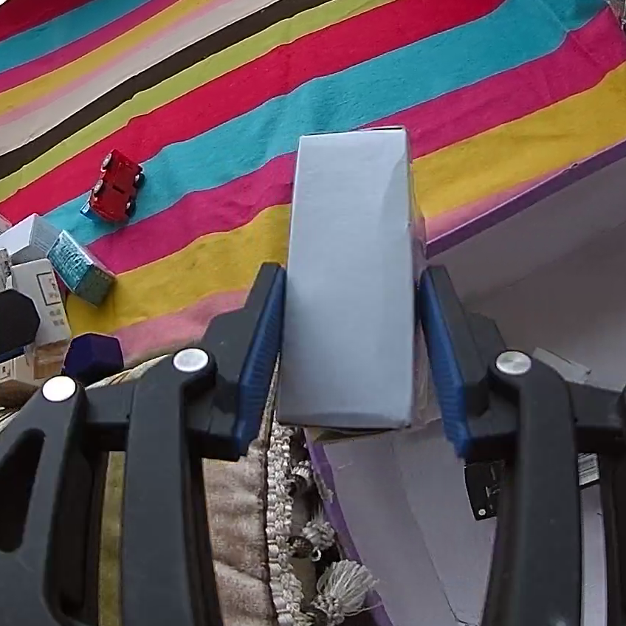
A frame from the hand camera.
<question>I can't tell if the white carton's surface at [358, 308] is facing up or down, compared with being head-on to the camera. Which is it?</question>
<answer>up</answer>
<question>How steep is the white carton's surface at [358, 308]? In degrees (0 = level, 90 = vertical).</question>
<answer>15°</answer>
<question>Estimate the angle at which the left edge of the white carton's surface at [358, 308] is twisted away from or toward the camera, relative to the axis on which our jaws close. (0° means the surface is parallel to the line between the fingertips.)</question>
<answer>away by 5°</answer>
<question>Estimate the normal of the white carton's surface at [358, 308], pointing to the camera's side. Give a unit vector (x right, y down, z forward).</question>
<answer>(-0.18, -0.19, -0.96)</answer>
